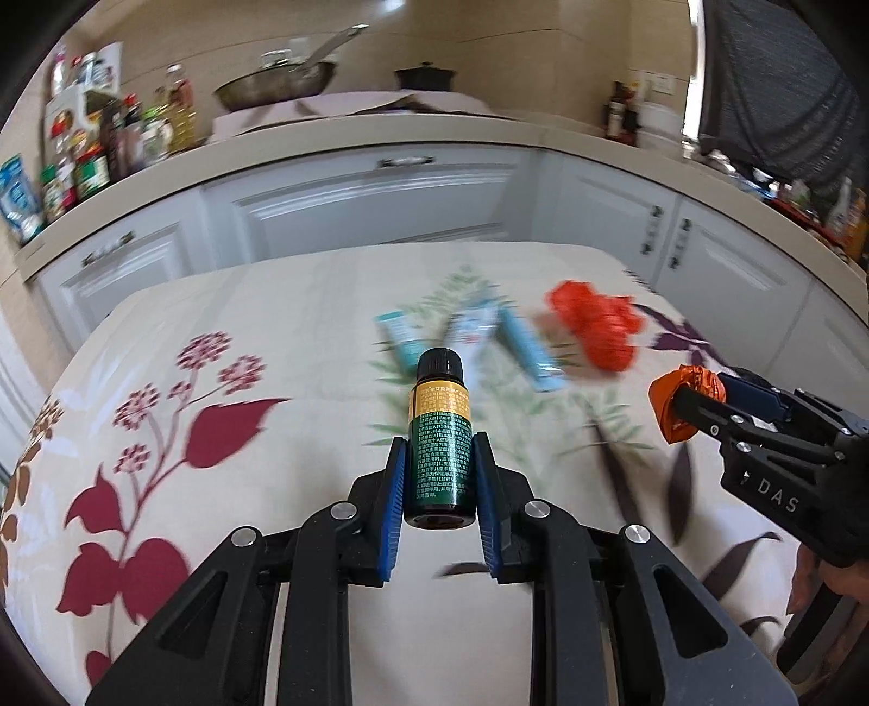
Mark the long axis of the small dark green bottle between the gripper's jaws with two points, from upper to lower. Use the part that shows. [439, 347] and [437, 529]
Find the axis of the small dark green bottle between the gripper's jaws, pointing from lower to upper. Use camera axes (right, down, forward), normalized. x=0.02, y=-0.73, z=0.69
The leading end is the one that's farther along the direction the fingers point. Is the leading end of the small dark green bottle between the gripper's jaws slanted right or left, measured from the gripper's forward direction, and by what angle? right by 1 deg
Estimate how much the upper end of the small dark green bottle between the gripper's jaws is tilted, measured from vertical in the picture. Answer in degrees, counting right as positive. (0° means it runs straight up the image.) 0
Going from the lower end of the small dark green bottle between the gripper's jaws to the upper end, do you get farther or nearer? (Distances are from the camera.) farther
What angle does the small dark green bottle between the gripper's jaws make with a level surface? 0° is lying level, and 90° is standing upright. 6 deg
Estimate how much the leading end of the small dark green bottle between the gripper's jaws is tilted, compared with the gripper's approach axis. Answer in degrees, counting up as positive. 33
